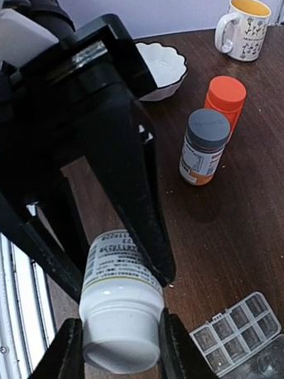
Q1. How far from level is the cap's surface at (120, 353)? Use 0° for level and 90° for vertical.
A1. 52 deg

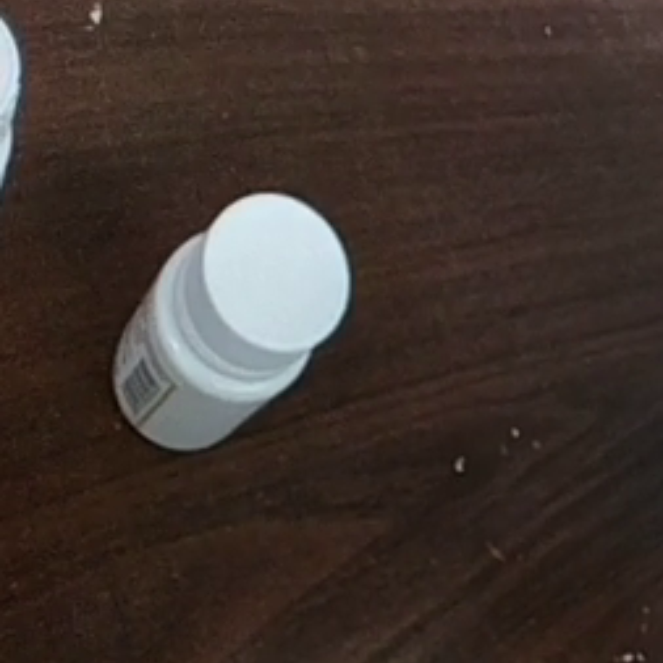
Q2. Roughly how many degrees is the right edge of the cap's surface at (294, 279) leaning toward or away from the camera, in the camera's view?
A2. away by 24 deg

